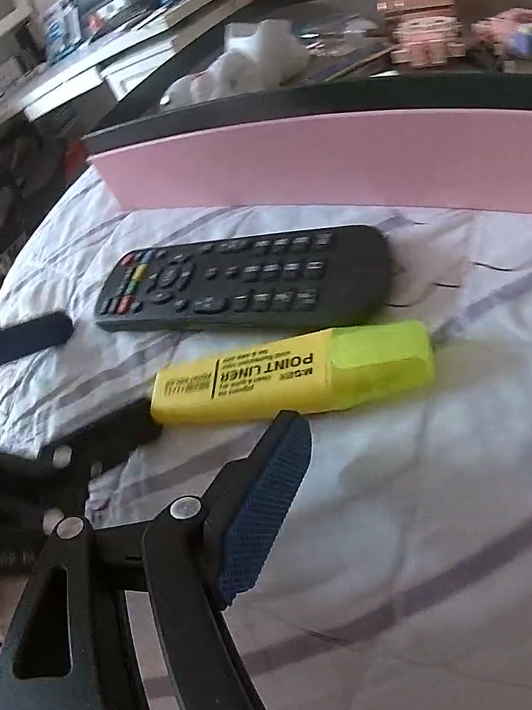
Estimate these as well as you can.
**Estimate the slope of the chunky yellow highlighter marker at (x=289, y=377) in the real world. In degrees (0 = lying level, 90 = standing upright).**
0 degrees.

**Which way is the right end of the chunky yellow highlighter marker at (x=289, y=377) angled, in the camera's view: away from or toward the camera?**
Toward the camera.

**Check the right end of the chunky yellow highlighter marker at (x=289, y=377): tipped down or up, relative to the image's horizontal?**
Up.

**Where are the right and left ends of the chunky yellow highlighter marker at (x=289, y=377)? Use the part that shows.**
(x=431, y=348) and (x=149, y=403)

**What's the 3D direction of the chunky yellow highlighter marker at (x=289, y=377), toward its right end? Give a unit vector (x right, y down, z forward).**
x=0.89, y=-0.19, z=-0.41

